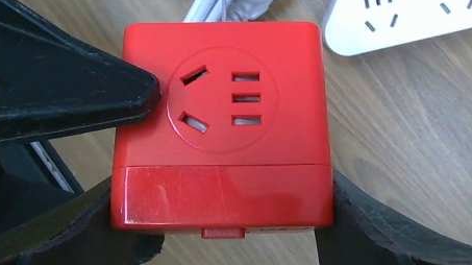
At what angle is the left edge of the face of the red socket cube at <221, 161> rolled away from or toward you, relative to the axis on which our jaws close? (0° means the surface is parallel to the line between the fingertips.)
Toward me by 1 degree.
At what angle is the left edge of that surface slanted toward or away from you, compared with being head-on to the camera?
Away from me by 2 degrees.
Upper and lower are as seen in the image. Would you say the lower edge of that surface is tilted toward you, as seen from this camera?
Yes.
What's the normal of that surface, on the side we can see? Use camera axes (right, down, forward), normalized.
x=0.00, y=-0.23, z=-0.97
